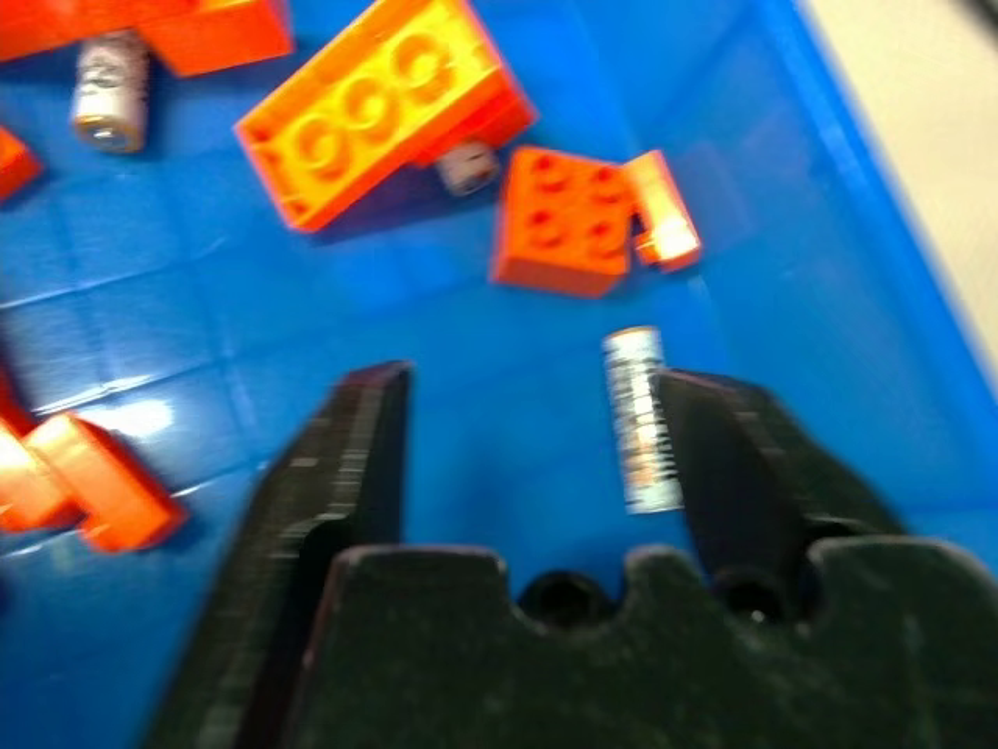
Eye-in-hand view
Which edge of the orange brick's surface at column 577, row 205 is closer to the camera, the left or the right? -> The left edge.
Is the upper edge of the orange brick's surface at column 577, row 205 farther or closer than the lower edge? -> Farther.
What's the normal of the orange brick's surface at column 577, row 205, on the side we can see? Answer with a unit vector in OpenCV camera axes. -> [0.29, -0.21, -0.93]
